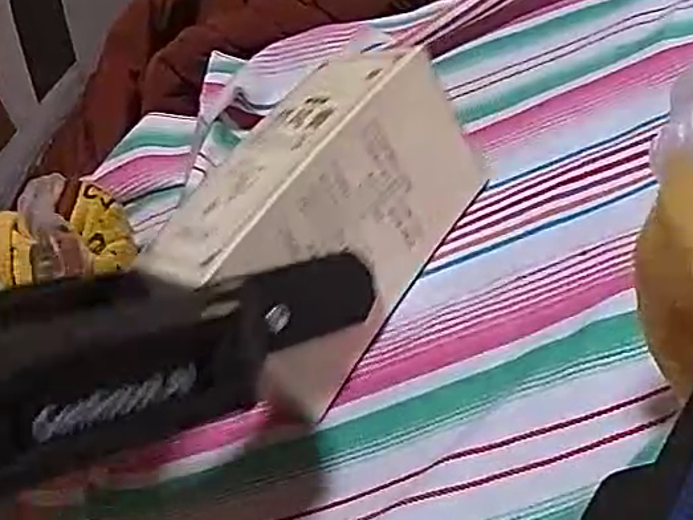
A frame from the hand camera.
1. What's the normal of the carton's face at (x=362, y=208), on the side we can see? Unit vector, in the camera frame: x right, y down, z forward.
[0.61, 0.06, -0.79]
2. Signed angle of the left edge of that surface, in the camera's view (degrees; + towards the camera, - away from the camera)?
39
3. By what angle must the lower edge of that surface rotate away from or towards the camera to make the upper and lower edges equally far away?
Turn it towards the camera by 2°.
